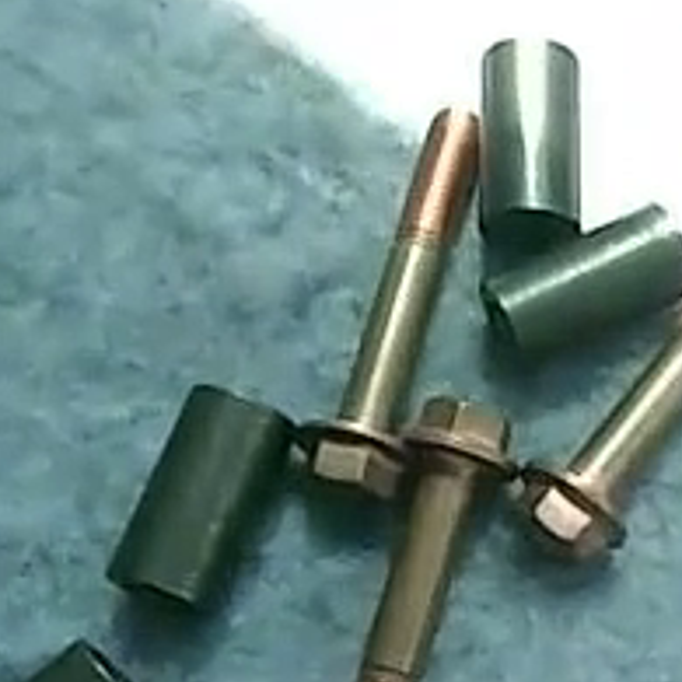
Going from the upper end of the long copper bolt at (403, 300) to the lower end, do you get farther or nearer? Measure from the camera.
nearer
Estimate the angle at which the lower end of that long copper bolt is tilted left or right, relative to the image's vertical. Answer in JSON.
{"direction": "left", "degrees": 17}
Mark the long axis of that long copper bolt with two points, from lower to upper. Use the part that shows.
(344, 487) and (463, 111)
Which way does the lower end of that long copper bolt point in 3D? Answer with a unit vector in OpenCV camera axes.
(-0.28, 0.85, -0.44)
